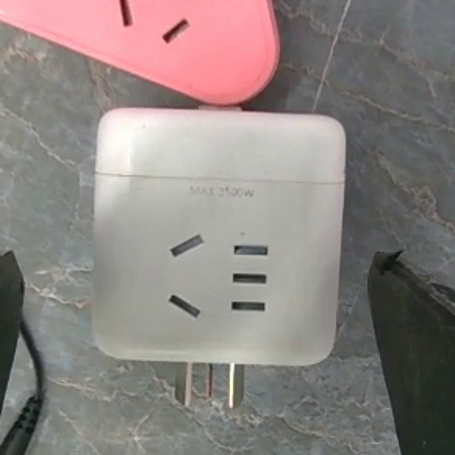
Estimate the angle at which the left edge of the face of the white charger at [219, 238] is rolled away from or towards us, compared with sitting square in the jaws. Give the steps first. Normal (right, down, forward): [0.02, 0.13, -0.99]
Line between the fingertips: [1.00, 0.00, 0.04]
Result: away by 1°
